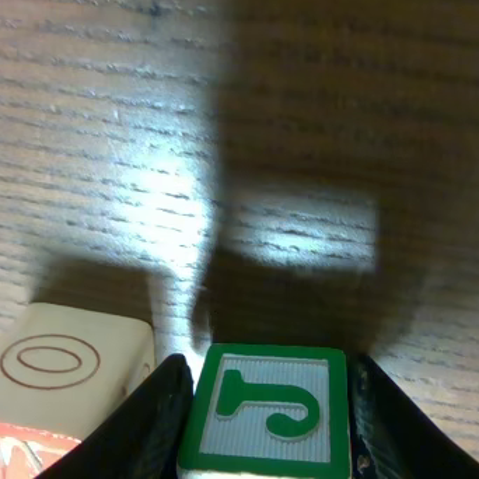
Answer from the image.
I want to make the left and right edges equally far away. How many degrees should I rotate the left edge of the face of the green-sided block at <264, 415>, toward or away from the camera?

Turn it 2° toward the camera

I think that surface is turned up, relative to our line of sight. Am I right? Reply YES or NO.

YES

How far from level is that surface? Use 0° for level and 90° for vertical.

86°

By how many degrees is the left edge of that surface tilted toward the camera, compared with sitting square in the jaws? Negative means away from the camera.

-2

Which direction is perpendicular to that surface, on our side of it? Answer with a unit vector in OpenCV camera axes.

[-0.06, -0.83, -0.56]

